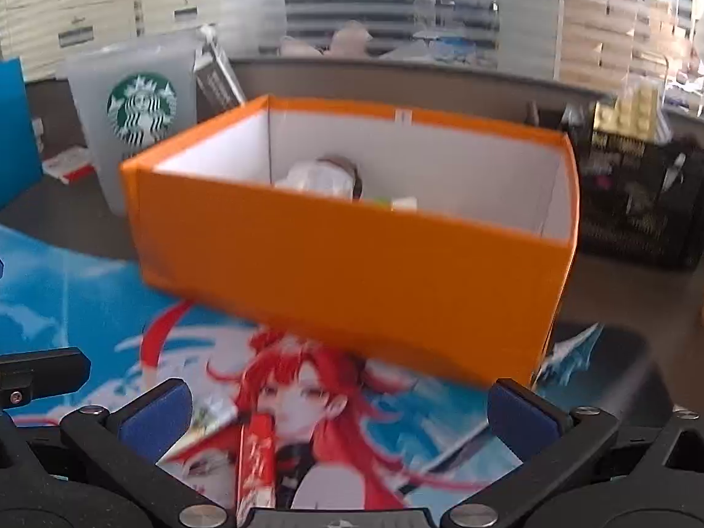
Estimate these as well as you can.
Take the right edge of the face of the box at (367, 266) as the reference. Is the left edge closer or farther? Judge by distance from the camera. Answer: Farther
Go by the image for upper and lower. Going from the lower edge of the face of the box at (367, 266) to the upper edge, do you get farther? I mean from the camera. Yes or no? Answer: No
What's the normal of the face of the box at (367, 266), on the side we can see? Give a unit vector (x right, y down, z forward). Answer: x=-0.38, y=0.48, z=-0.79
